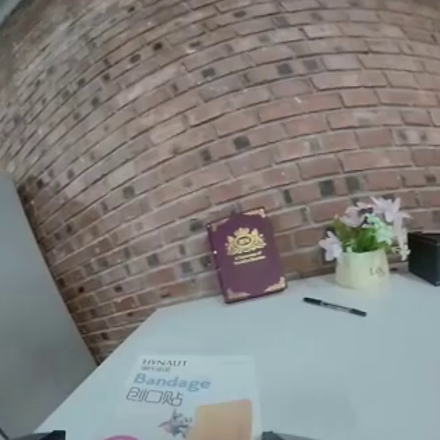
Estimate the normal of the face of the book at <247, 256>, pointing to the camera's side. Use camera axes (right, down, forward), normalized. x=-0.16, y=-0.43, z=-0.89
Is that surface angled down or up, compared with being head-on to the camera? up
